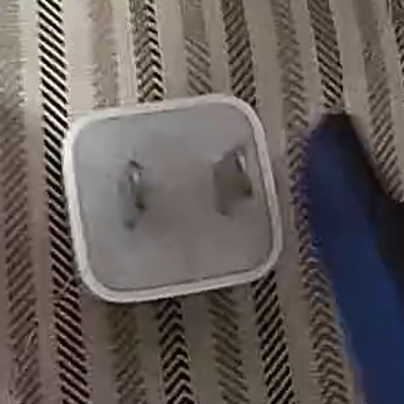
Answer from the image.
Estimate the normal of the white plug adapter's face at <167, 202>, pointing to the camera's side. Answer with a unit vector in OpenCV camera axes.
x=0.13, y=-0.02, z=-0.99
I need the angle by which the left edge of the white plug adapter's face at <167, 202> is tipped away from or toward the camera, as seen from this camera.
5 degrees toward
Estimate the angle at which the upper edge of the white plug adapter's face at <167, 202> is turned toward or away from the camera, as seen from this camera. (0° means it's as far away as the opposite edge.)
1 degree away
